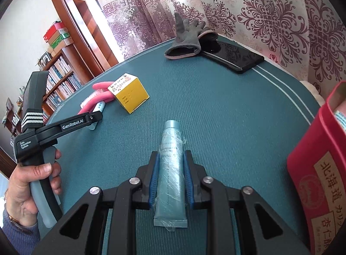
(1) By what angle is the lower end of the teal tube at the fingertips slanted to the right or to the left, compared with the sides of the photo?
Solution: 1 degree left
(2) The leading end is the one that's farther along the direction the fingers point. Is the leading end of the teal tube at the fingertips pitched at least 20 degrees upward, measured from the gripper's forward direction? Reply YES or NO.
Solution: YES
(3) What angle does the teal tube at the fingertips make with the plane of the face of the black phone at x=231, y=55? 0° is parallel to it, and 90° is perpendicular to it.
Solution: 4 degrees
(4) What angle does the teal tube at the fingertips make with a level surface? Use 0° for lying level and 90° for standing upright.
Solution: 2 degrees
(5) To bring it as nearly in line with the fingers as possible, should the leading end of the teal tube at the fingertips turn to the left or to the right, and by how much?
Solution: turn it 1 degree left
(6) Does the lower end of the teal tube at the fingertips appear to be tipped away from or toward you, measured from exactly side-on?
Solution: toward
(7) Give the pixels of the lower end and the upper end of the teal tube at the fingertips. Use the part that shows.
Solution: x=171, y=227 and x=172, y=120
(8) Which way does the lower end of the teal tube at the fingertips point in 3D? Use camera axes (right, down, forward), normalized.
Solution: x=0.00, y=0.76, z=-0.65
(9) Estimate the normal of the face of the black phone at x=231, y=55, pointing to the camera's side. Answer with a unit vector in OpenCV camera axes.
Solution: x=-0.34, y=-0.56, z=-0.76
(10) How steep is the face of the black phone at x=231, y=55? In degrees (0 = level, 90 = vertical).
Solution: 2 degrees
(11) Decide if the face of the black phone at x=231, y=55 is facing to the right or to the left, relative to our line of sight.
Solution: left
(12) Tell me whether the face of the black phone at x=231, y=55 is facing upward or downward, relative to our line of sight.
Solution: up
